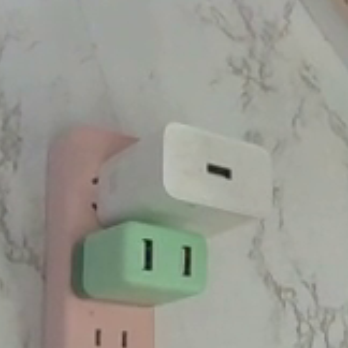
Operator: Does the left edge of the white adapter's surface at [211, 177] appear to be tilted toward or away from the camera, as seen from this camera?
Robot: Toward
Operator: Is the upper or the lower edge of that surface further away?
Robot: Upper
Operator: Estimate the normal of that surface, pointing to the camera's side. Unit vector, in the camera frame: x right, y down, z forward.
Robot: (0.54, -0.28, -0.79)
